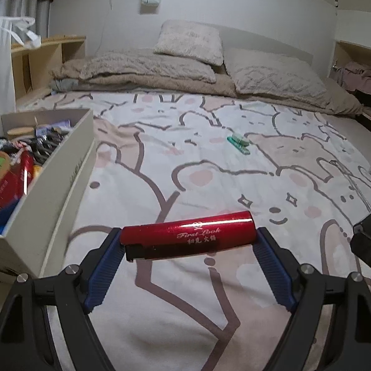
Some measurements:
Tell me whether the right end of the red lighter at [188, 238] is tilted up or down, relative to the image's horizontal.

Up

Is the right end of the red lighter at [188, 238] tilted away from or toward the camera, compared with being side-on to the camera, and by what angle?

1 deg away

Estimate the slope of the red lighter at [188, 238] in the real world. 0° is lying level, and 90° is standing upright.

8 deg

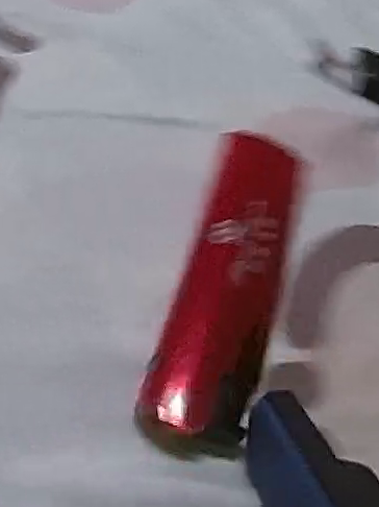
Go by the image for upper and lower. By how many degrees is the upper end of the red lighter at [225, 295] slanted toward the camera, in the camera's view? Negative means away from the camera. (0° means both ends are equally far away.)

-33

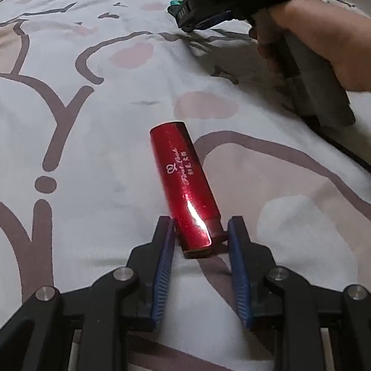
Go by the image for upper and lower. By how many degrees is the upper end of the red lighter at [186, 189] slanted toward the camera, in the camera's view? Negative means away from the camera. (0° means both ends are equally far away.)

-33

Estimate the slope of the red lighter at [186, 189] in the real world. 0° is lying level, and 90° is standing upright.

1 deg

